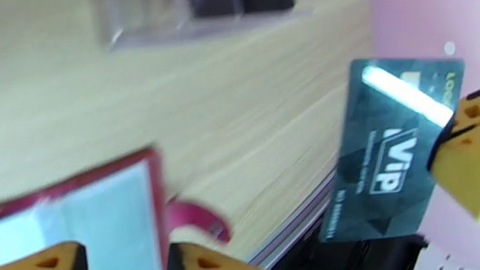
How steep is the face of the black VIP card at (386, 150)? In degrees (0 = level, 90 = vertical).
56°
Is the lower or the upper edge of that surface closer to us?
the upper edge
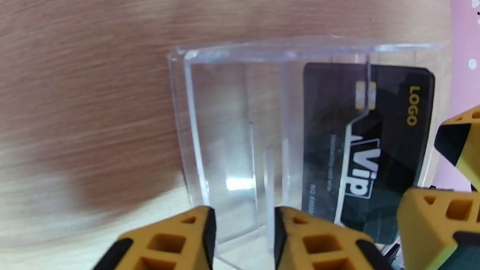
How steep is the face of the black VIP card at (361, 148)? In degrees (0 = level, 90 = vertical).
68°
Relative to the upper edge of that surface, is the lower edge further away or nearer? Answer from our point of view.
further away
